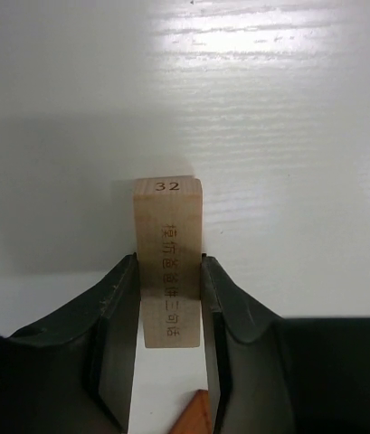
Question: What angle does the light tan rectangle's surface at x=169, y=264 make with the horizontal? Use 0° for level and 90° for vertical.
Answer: 8 degrees

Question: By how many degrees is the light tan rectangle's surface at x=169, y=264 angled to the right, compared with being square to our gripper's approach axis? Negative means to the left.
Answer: 2

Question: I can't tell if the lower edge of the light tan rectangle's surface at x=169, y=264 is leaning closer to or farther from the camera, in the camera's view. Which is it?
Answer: farther

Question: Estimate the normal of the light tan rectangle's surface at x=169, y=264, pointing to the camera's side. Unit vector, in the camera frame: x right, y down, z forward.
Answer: [0.03, 0.46, -0.89]

